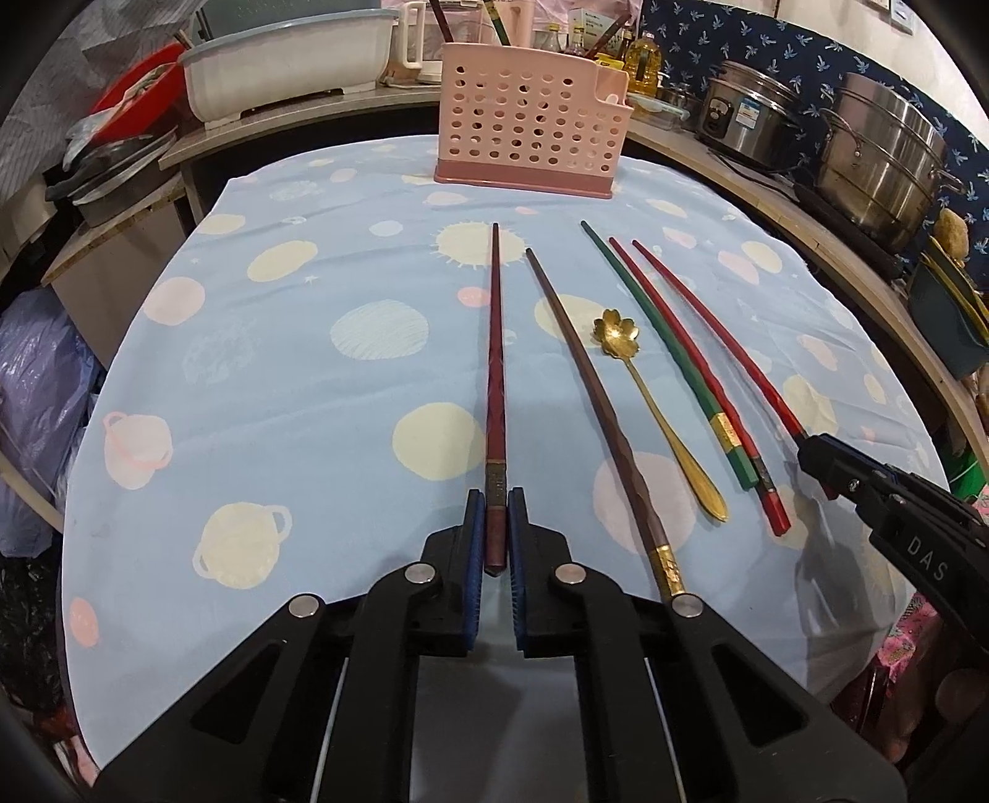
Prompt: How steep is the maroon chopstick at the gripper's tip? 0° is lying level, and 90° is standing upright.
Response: 2°

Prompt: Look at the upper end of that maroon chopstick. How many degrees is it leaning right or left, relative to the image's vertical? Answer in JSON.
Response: {"direction": "none", "degrees": 0}

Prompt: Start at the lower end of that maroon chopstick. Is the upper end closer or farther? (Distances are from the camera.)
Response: farther

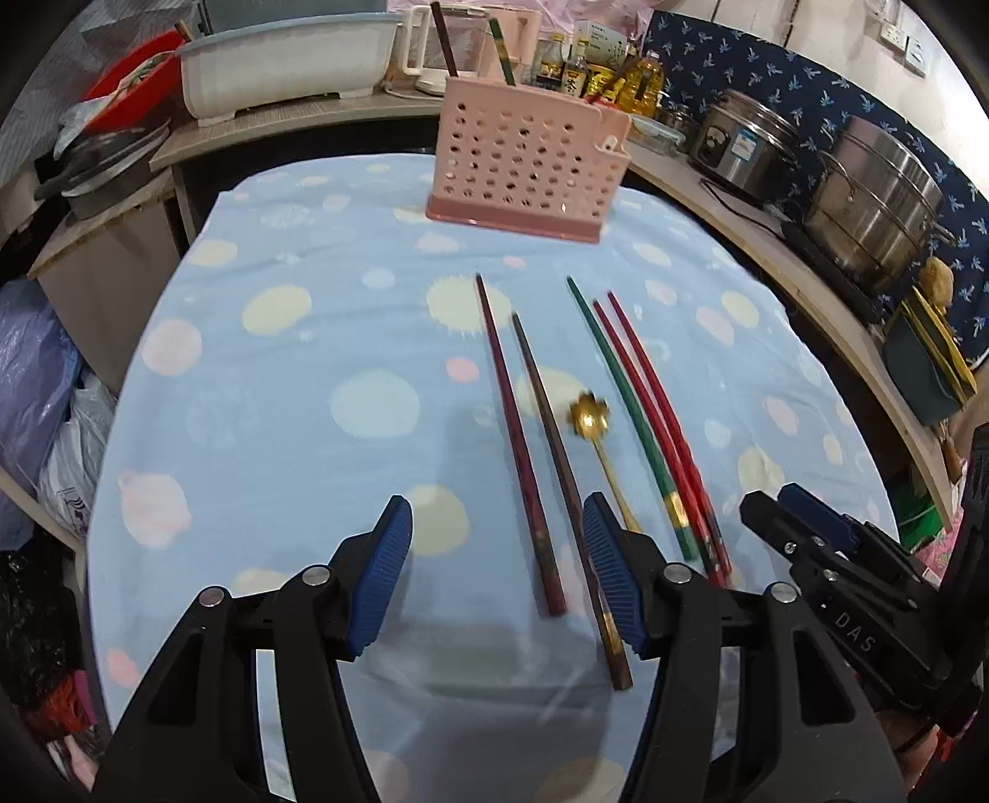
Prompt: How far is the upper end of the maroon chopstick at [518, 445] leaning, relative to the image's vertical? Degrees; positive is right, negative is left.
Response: -13

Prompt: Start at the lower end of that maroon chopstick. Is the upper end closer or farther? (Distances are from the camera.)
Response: farther

